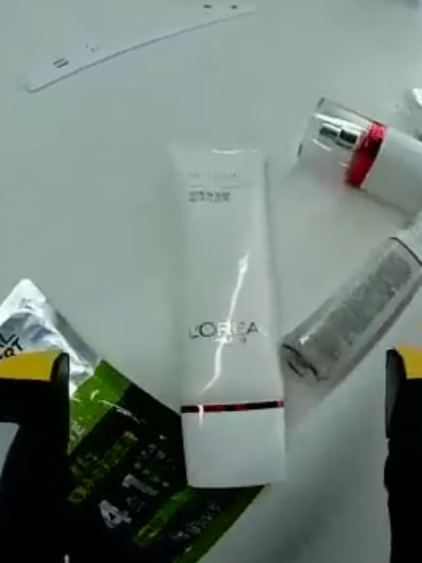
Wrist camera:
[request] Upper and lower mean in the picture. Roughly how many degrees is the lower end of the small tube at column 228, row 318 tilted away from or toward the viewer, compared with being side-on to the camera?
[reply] Toward by 30°.
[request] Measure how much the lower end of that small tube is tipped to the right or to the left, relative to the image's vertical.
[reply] Right by 2°.
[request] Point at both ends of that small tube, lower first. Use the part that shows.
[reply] column 234, row 486 and column 223, row 147
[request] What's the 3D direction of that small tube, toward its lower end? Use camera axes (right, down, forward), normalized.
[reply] x=0.00, y=0.87, z=-0.49
